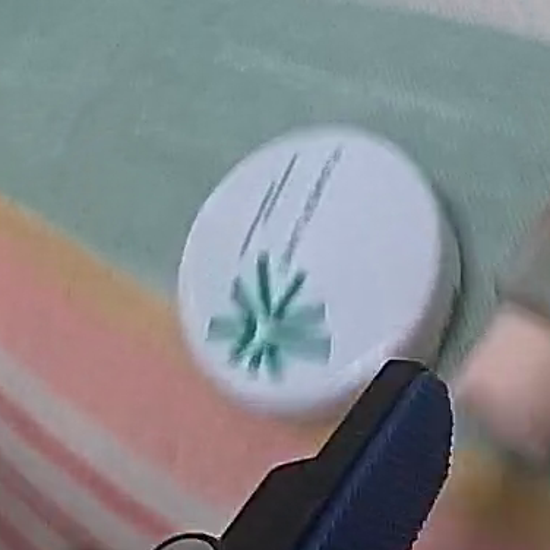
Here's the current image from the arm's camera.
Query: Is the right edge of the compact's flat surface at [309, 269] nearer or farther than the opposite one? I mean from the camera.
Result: Nearer
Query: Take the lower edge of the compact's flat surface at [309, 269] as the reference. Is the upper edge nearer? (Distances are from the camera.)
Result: No
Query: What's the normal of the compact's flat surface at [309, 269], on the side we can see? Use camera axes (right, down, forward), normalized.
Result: (-0.46, -0.37, -0.81)
